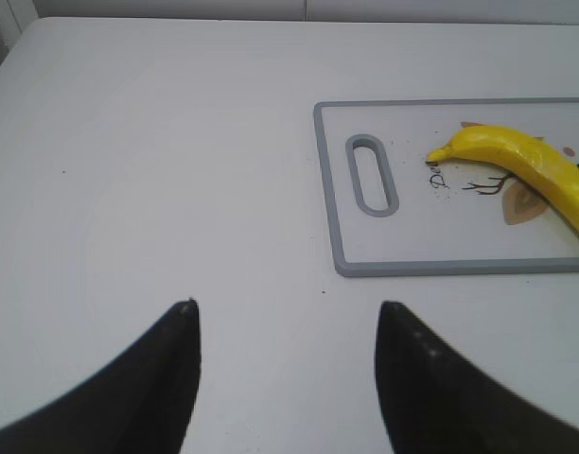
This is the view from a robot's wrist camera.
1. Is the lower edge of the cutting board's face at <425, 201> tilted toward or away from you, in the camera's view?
Toward.
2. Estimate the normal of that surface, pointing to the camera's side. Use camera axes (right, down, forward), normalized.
(0.03, -0.61, -0.79)
